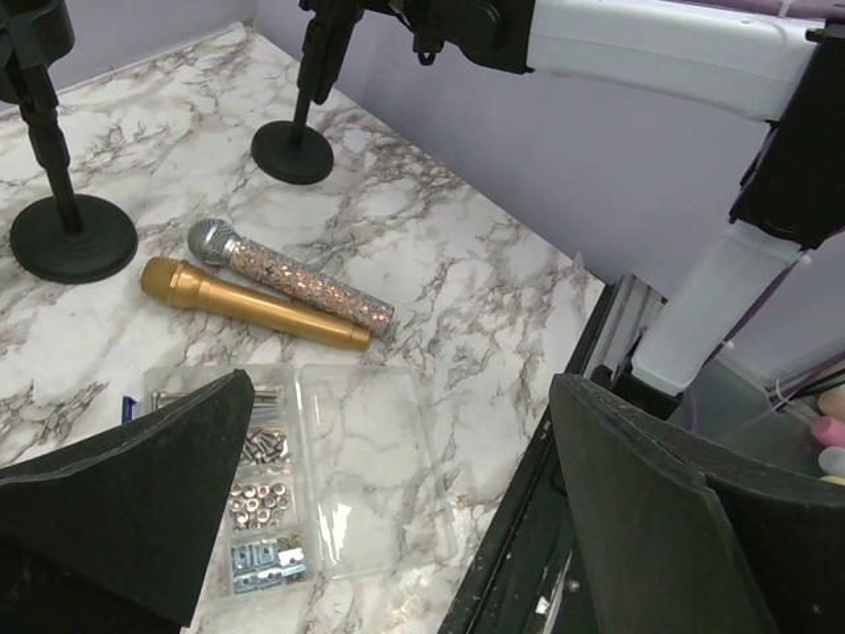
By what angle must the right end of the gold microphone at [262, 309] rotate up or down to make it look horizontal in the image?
Turn it 17° up.
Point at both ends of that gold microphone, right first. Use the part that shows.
[368, 342] and [143, 272]
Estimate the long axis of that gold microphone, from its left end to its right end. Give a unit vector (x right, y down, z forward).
(0.90, 0.30, 0.30)
